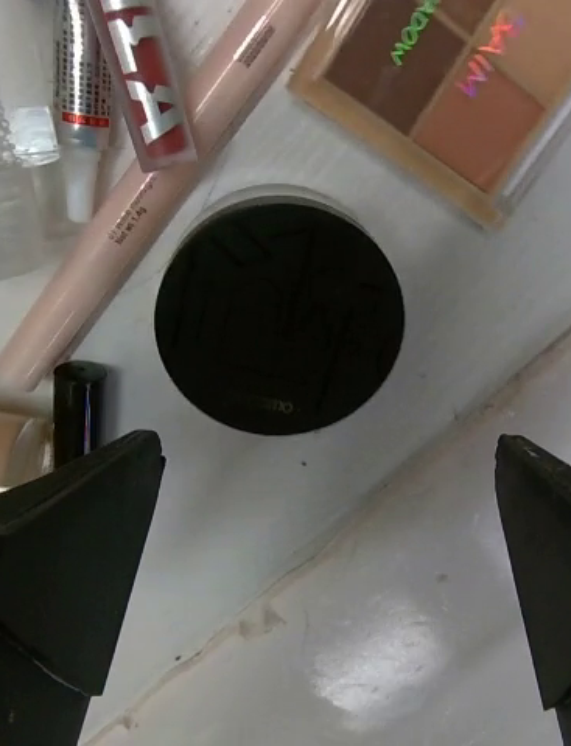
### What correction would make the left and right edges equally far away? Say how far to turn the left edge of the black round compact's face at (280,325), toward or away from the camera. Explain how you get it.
Normal (right, down, forward): x=0.02, y=0.40, z=-0.92
Result: turn it away from the camera by 1 degree

